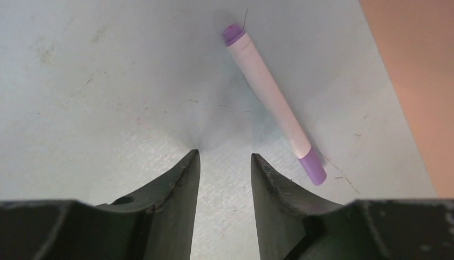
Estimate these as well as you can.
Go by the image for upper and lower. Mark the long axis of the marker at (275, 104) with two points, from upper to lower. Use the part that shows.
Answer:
(228, 26) and (323, 183)
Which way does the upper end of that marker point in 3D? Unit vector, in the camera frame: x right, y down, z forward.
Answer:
(-0.55, -0.73, -0.41)
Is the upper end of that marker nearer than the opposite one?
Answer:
Yes
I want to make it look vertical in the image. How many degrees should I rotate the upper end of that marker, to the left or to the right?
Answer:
Turn it 31° right
